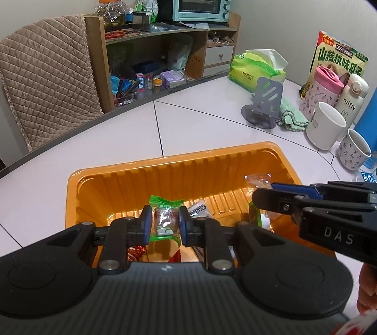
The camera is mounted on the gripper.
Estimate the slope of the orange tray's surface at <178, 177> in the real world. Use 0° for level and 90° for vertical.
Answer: 76 deg
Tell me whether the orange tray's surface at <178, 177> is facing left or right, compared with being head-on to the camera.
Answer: right
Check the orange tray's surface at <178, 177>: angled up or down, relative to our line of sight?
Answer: down
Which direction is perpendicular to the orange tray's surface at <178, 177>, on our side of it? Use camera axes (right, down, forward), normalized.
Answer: [0.30, 0.60, -0.74]
